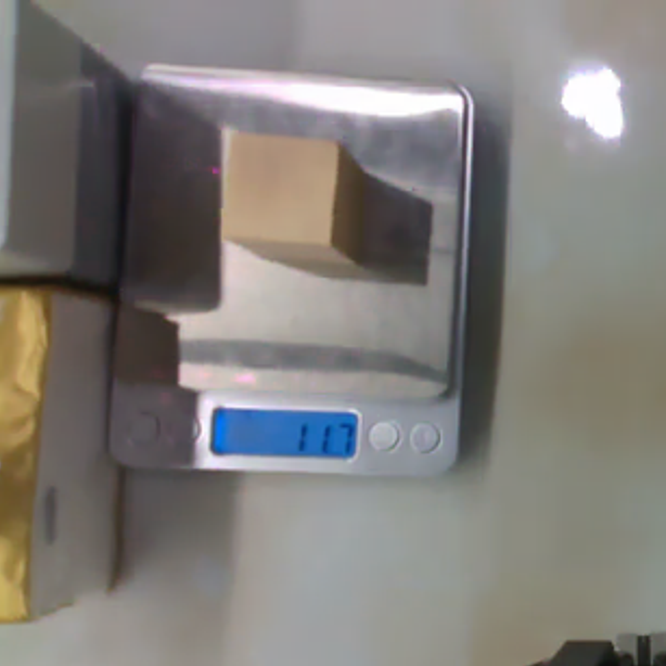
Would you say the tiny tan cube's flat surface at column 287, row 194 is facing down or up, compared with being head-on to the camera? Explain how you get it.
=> Normal (right, down, forward): (-0.27, -0.10, -0.96)
Result: Up
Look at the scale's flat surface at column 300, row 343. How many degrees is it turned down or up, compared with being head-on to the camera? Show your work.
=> Normal (right, down, forward): (-0.24, -0.10, -0.97)
Result: Up by 5 degrees
